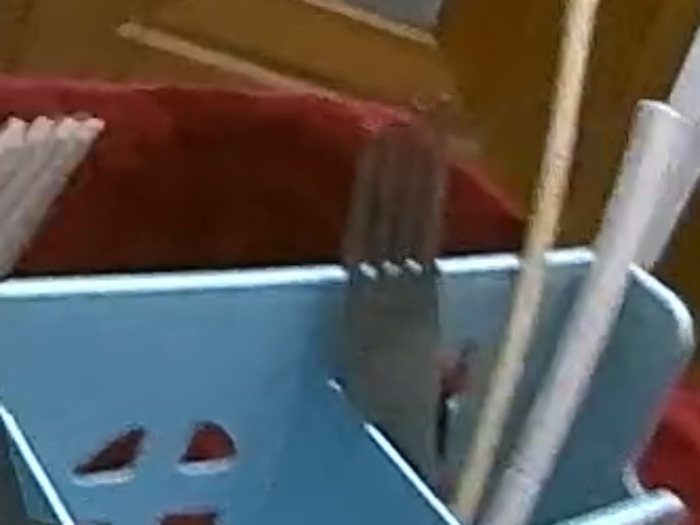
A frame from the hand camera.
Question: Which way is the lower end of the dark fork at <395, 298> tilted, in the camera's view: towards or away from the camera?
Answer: Away.

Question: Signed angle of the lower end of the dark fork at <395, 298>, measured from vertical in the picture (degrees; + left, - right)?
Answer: -1

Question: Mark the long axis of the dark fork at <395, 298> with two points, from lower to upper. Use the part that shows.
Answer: <394, 479> and <389, 117>

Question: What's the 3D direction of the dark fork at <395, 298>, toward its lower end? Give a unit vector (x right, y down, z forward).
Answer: x=0.05, y=0.89, z=0.46

